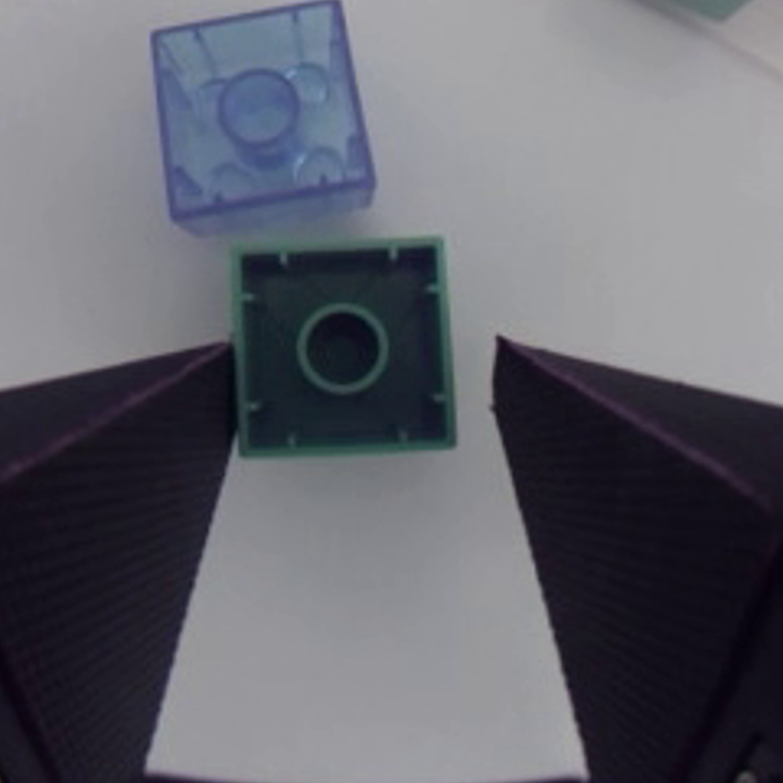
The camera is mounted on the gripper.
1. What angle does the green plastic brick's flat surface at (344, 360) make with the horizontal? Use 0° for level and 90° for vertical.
2 deg
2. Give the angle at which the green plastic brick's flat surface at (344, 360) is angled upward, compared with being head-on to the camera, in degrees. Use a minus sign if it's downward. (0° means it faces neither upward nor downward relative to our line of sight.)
-3
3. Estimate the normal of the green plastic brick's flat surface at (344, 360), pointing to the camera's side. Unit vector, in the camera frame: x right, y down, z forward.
x=0.04, y=0.10, z=-0.99
